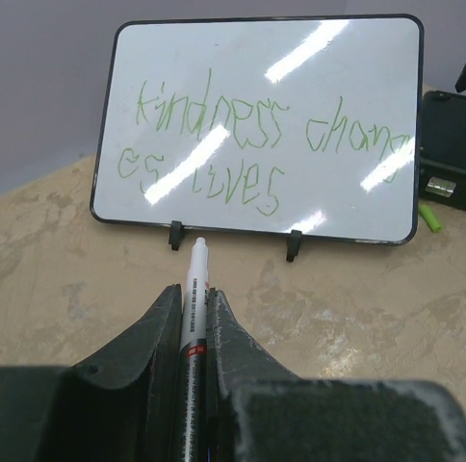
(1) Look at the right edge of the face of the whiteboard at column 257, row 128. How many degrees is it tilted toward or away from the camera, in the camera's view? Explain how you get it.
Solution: Normal (right, down, forward): x=-0.13, y=-0.13, z=-0.98
Result: toward by 4°
